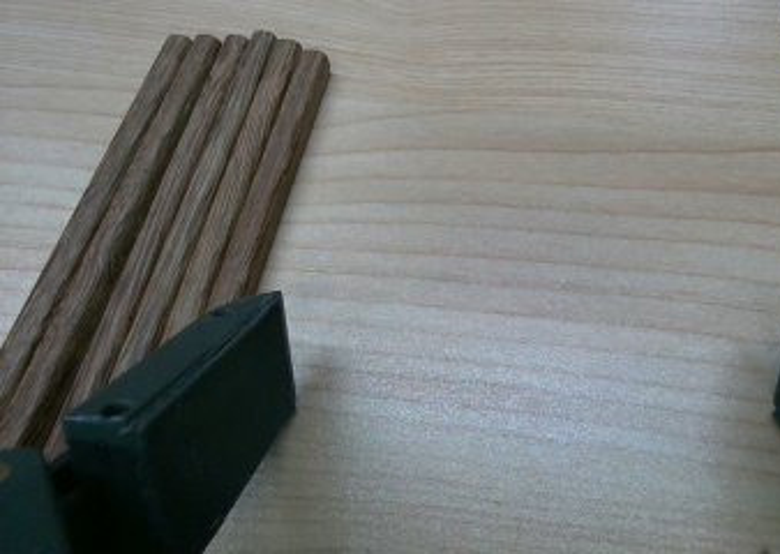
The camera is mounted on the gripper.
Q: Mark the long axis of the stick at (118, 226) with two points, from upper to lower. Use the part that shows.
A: (209, 35) and (14, 445)
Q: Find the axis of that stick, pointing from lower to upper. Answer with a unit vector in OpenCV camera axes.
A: (0.17, -0.90, 0.40)
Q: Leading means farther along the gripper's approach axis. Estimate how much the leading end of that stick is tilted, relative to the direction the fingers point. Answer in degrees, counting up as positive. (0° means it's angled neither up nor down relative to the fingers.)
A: 47
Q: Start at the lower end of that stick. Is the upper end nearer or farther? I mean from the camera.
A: farther
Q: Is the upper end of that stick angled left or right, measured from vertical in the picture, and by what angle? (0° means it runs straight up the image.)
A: 25 deg right
